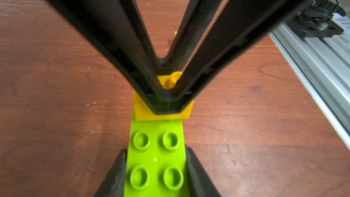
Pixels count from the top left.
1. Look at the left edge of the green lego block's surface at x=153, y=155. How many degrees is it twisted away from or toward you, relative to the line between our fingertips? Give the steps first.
Normal (right, down, forward): x=0.07, y=-0.44, z=-0.89
Line between the fingertips: x=0.99, y=-0.02, z=0.11
Result: Away from me by 2°
